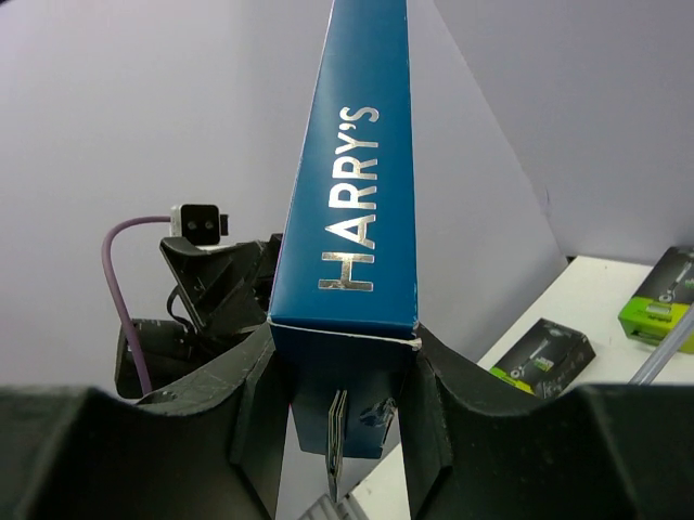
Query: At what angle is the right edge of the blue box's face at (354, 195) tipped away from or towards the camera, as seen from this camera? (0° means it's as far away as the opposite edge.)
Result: 0 degrees
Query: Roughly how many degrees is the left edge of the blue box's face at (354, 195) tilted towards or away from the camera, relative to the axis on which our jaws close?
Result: away by 1 degree
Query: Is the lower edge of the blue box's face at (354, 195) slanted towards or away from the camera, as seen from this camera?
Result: towards
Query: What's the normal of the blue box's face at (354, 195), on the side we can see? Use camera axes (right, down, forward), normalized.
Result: (-0.01, -0.56, -0.83)
